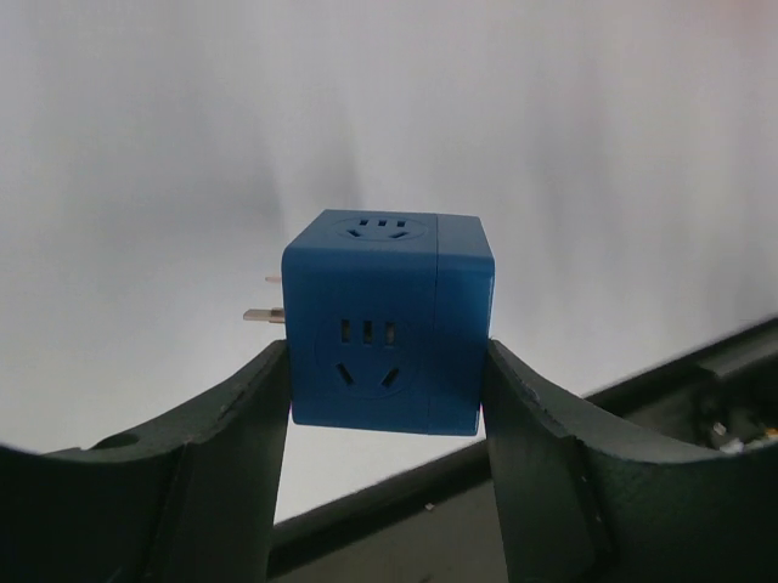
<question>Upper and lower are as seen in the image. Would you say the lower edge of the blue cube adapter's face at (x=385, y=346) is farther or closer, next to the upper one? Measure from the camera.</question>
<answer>Farther</answer>
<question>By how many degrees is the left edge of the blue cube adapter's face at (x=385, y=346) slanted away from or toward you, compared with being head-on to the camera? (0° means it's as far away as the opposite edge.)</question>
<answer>Away from me by 2 degrees</answer>
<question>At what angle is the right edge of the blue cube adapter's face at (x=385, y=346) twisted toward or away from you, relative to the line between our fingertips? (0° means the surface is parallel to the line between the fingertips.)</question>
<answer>Toward me by 1 degree</answer>
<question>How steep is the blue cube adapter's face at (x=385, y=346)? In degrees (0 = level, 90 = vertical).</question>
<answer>24 degrees</answer>
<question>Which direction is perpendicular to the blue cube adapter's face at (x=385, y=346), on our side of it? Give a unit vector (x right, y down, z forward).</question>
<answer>(-0.03, 0.34, -0.94)</answer>
